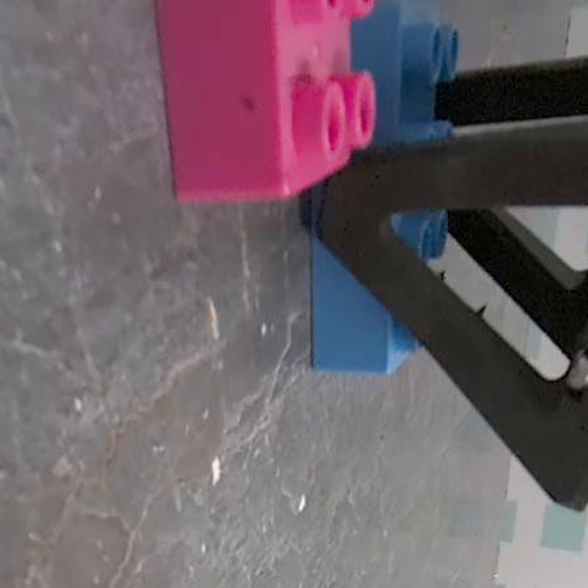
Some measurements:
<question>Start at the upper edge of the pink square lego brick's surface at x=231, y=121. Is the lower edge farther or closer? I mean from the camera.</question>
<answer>Farther.</answer>
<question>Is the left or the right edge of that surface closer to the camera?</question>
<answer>The right edge.</answer>
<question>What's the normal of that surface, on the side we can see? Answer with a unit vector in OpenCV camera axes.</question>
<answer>x=-0.25, y=0.28, z=-0.93</answer>
